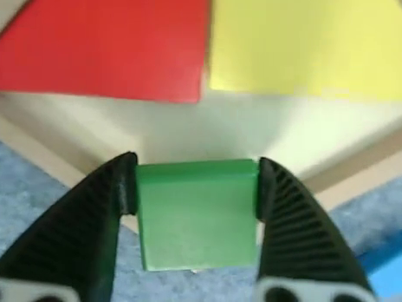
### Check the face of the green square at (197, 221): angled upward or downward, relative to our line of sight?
Downward

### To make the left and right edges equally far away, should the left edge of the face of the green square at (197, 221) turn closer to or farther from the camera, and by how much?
Turn it farther from the camera by 2 deg

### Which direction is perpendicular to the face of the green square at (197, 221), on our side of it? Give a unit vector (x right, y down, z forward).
[0.04, 0.49, -0.87]

